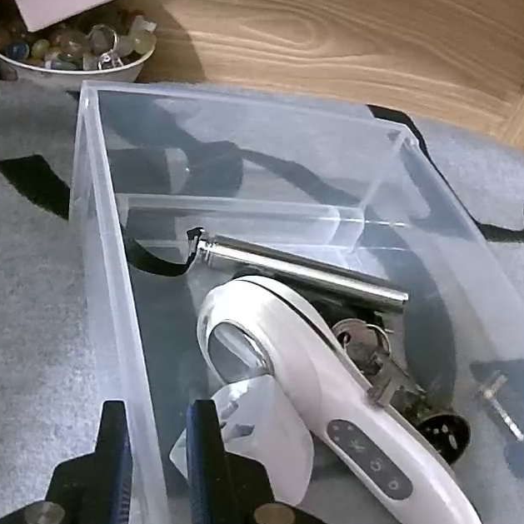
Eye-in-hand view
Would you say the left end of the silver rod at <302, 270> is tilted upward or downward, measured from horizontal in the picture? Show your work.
Ends: left <195, 242>; right <408, 300>
Result: upward
